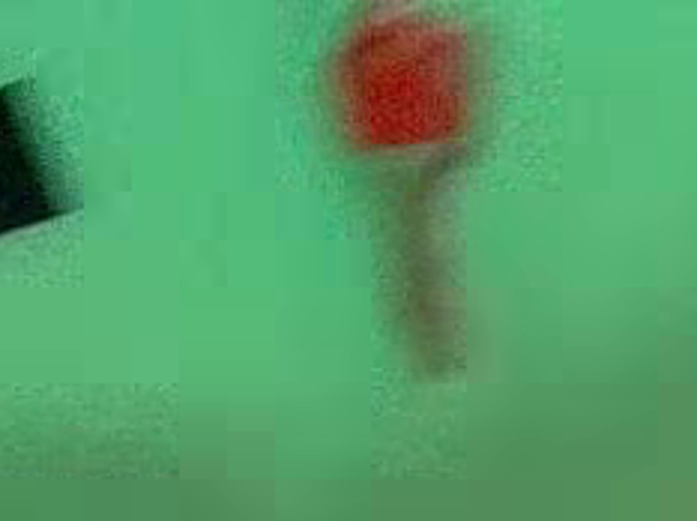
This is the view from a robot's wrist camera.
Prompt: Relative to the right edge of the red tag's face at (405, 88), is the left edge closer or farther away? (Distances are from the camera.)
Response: closer

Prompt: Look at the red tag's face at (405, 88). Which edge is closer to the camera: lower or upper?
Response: upper

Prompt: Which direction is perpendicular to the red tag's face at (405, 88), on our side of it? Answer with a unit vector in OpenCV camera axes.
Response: x=0.12, y=0.31, z=-0.94

